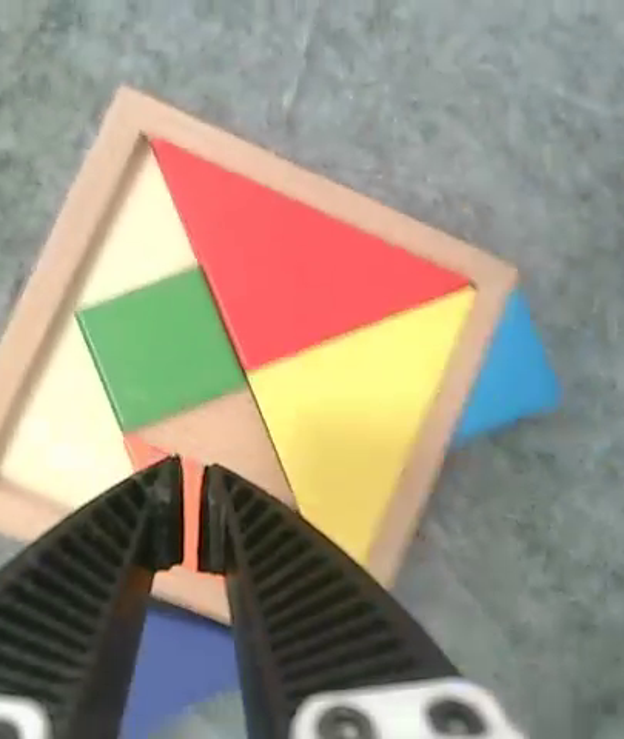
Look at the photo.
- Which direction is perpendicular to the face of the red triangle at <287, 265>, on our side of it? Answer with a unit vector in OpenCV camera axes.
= [0.22, -0.07, -0.97]
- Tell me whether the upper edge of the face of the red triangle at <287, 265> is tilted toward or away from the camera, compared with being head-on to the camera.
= away from the camera
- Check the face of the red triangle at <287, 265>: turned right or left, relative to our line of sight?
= right
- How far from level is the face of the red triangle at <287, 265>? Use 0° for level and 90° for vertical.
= 1 deg
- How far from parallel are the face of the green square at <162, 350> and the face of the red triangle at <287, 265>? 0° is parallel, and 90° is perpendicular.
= 1 deg
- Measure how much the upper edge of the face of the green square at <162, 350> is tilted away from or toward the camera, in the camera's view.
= 6 deg away from the camera
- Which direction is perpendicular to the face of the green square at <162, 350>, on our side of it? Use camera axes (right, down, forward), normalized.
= [0.21, -0.07, -0.98]
